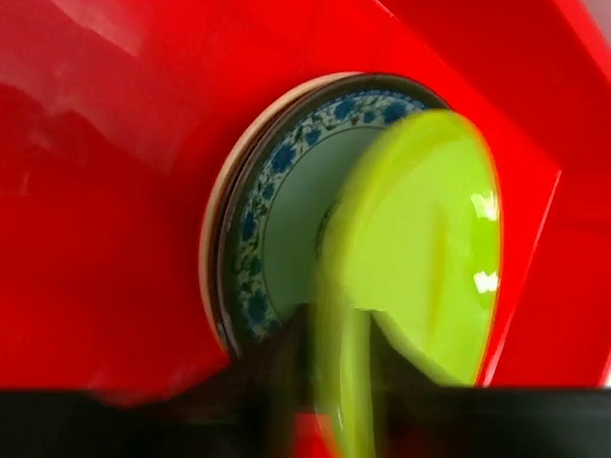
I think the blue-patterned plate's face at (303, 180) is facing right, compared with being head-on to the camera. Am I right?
yes
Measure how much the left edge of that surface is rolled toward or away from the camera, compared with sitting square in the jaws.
toward the camera by 39 degrees
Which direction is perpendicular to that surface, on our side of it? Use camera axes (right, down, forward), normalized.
[0.54, 0.13, -0.83]
